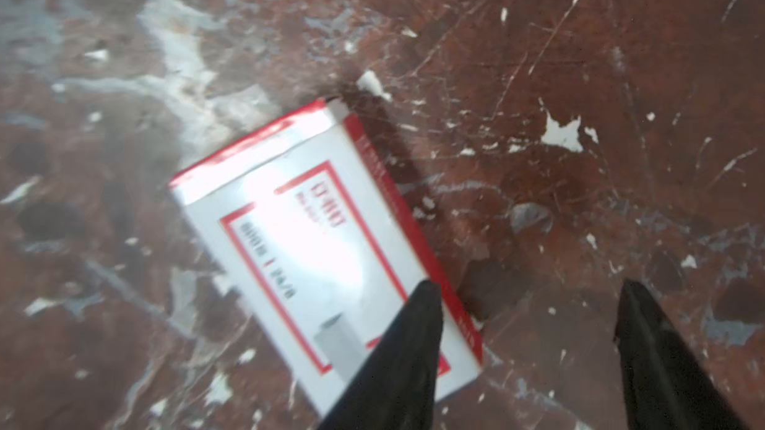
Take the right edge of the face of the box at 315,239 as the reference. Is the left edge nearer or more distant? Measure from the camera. More distant.
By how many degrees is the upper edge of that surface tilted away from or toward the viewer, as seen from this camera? 30° toward.
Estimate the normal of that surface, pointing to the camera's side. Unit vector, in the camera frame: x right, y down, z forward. x=-0.21, y=0.44, z=-0.87
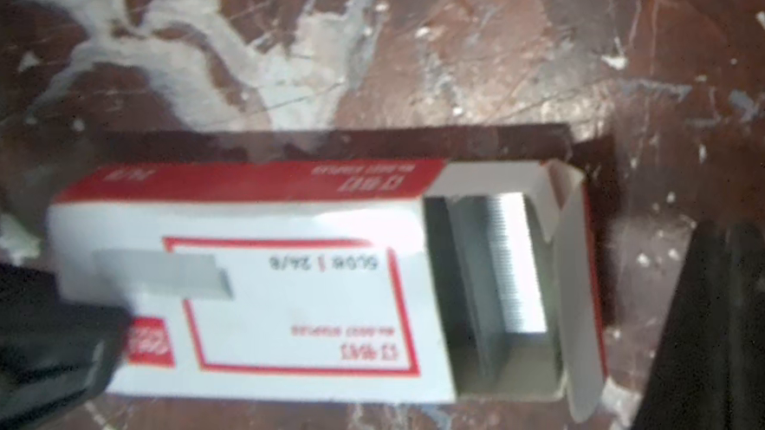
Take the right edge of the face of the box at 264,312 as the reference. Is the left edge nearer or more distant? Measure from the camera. More distant.
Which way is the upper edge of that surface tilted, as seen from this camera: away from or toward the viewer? Toward.
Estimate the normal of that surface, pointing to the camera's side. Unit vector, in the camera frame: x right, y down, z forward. x=-0.49, y=0.56, z=-0.67
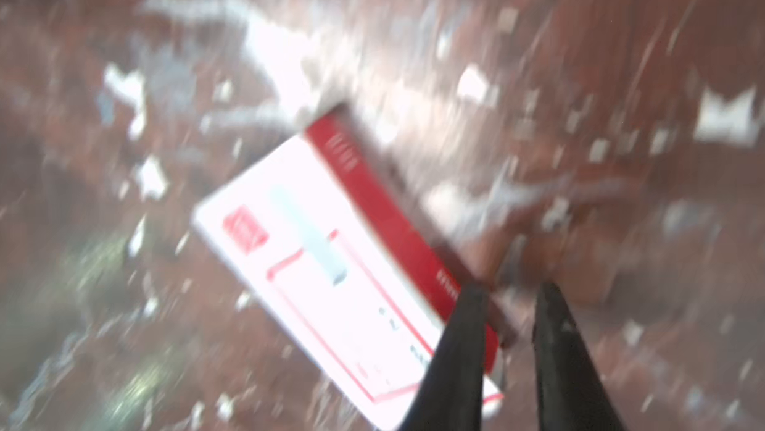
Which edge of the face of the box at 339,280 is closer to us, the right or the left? Right.
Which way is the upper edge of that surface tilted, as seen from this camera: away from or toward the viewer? Toward.
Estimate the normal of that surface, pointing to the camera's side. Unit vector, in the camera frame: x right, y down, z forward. x=-0.41, y=0.55, z=-0.72
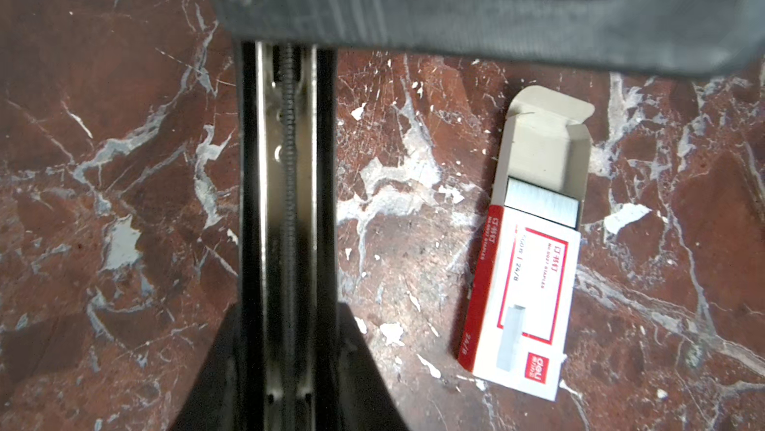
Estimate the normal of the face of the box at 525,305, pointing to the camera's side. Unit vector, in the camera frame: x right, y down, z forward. x=0.35, y=0.09, z=-0.93
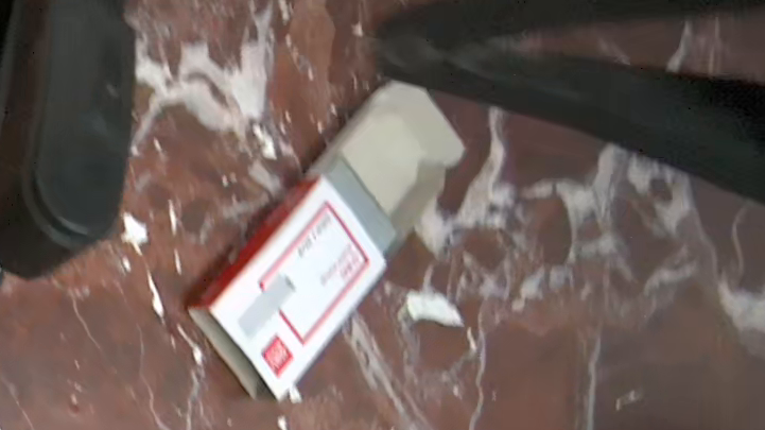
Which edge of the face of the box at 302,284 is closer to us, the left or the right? Left.
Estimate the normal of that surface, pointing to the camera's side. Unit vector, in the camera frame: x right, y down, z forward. x=0.77, y=-0.17, z=-0.62
